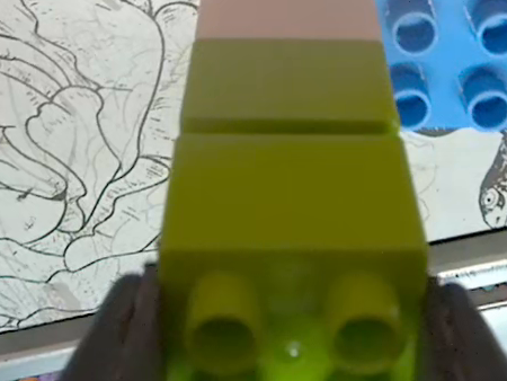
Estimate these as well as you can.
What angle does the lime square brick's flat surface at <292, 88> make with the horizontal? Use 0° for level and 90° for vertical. 89°.
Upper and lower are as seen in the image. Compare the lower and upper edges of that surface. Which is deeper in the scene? Upper.
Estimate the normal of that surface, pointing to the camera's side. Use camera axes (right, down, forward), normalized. [-0.01, -0.74, -0.68]
